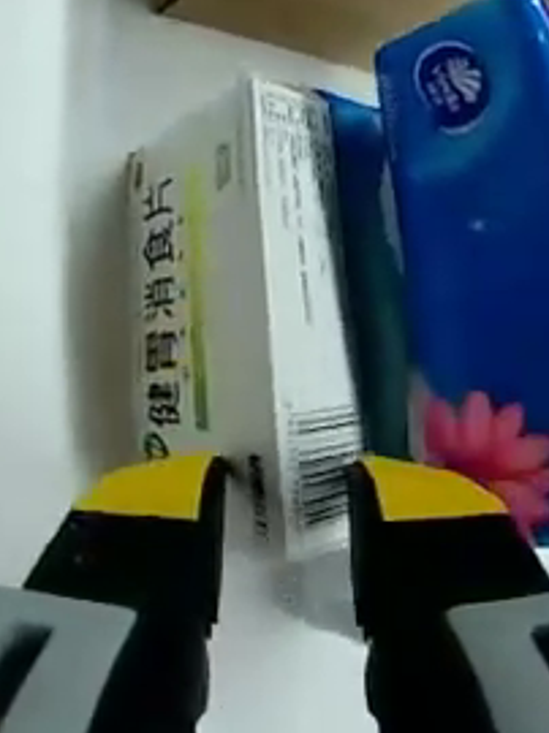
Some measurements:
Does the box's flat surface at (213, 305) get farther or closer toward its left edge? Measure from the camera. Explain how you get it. Normal (right, down, forward): x=-0.72, y=0.05, z=-0.69
Result: farther
